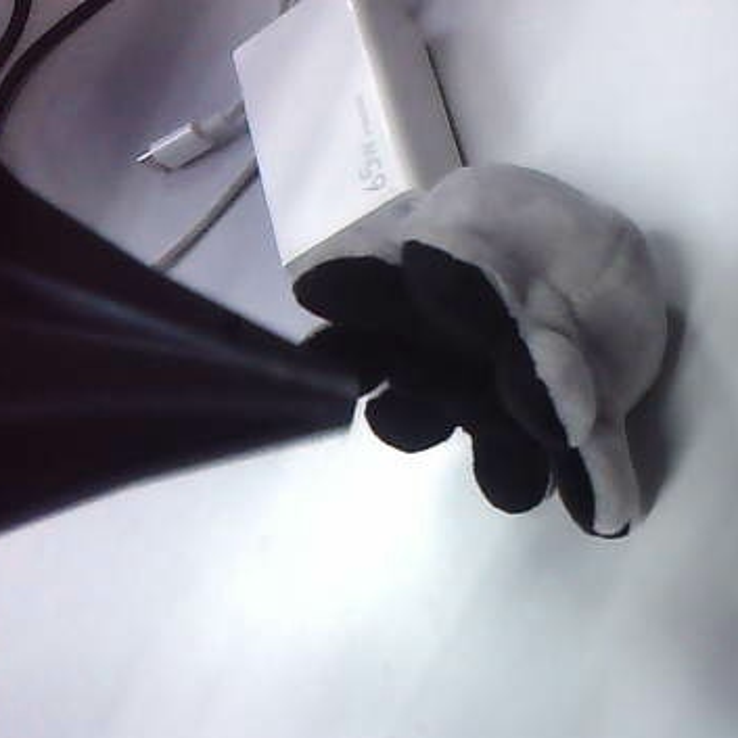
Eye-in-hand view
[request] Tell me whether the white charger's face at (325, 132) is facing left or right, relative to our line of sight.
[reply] left
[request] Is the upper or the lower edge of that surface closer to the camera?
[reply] lower
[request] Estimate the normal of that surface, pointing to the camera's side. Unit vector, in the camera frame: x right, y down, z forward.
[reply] [-0.63, -0.24, -0.74]
